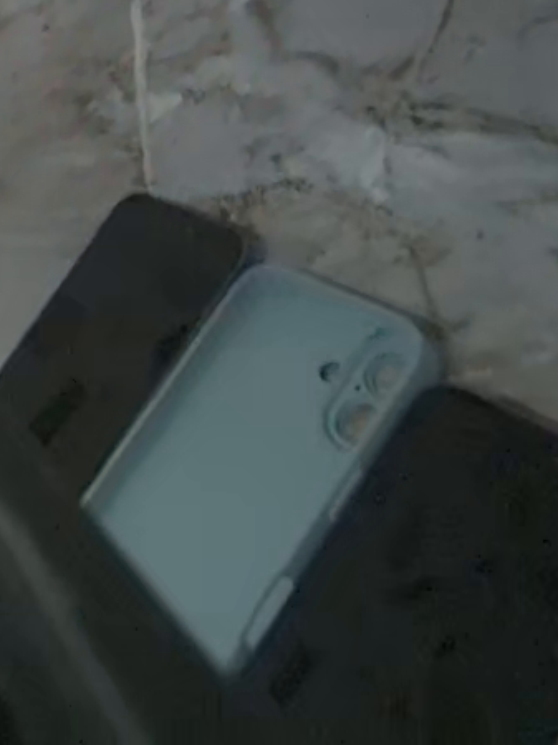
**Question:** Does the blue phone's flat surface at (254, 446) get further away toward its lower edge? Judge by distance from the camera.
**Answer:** No

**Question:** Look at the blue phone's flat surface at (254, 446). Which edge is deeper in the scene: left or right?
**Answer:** Left

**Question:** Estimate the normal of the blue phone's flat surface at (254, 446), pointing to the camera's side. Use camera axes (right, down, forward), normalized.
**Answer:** [-0.46, -0.55, -0.69]

